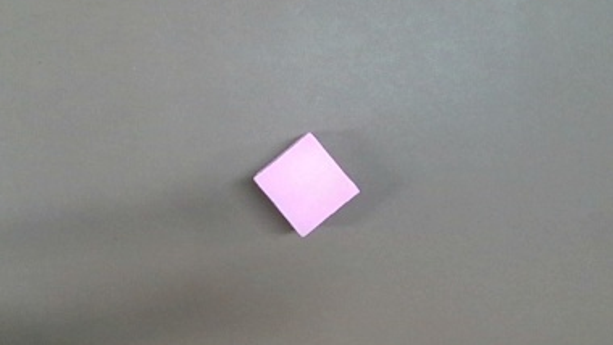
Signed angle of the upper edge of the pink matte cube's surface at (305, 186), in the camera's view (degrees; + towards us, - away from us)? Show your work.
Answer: Normal (right, down, forward): [0.05, 0.07, -1.00]
Result: 5
